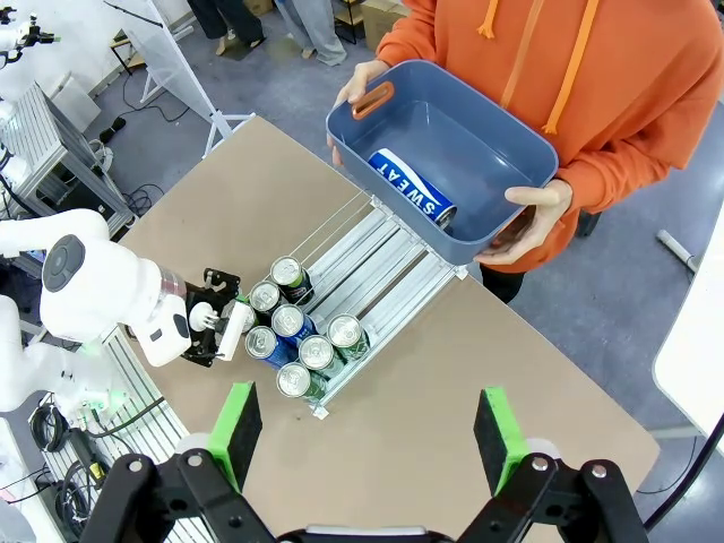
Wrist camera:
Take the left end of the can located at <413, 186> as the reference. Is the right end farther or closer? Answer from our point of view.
closer
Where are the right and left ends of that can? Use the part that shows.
<452, 221> and <374, 152>
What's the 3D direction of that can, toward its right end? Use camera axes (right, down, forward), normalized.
x=0.66, y=0.69, z=-0.31
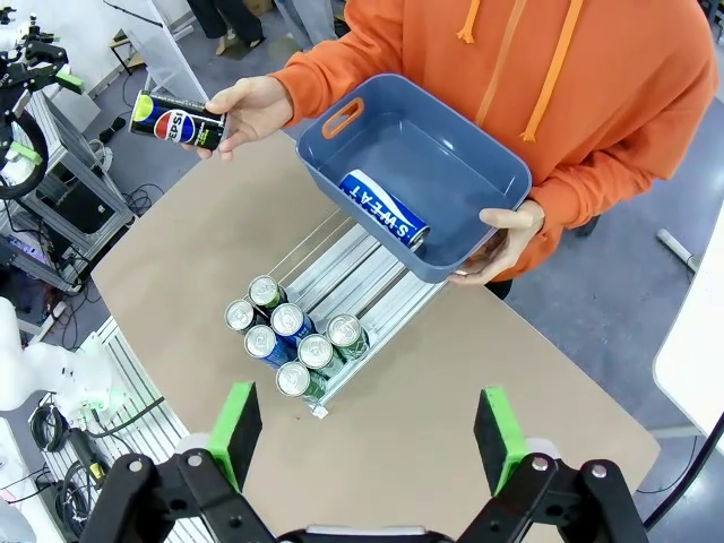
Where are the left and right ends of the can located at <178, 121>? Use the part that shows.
<133, 108> and <223, 136>
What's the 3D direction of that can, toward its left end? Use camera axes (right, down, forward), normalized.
x=-0.80, y=-0.20, z=-0.57
